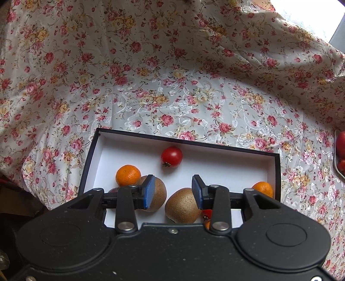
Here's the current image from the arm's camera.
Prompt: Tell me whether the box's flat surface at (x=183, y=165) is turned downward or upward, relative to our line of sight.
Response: Up.

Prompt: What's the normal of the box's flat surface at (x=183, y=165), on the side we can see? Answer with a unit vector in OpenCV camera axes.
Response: [-0.01, -0.36, -0.93]

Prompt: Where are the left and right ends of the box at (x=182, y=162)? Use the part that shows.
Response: (x=81, y=146) and (x=283, y=172)

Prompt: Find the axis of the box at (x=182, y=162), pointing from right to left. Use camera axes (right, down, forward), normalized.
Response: [-0.99, -0.13, 0.05]

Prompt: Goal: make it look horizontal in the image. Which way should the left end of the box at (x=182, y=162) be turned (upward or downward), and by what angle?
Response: Turn it down by 8 deg.

